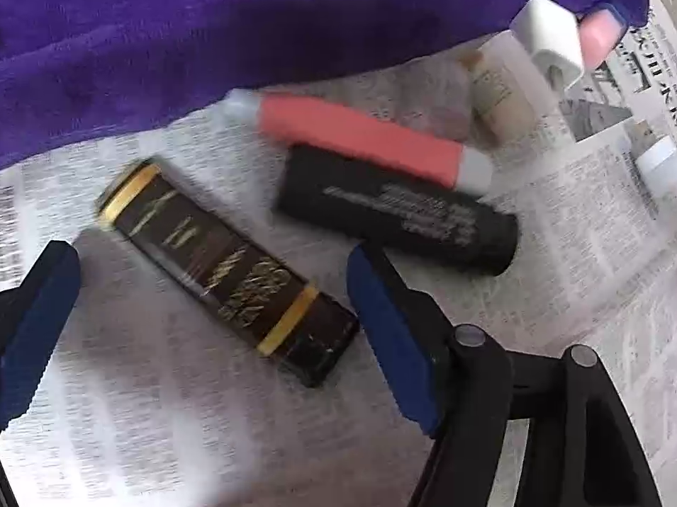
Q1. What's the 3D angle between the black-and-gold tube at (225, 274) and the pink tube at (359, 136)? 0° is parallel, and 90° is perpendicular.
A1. 22°.

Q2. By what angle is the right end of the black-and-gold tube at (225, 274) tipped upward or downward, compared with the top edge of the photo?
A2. 39° down.

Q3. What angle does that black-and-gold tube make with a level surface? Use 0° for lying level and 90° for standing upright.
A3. 1°.

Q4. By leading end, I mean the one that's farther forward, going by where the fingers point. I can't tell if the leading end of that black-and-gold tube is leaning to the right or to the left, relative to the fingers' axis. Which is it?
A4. Left.

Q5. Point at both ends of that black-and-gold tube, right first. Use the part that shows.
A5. (339, 360) and (116, 181)

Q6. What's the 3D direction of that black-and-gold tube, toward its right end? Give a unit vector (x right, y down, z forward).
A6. (0.79, 0.60, 0.13)

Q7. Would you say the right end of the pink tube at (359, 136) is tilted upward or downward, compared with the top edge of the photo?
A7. Down.

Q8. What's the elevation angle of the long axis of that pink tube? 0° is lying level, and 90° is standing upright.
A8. 3°.

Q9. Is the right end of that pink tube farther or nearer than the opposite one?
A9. Farther.

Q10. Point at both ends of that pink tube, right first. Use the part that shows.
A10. (492, 175) and (223, 99)

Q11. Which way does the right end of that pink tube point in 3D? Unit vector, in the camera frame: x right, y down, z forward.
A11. (0.95, 0.26, 0.18)

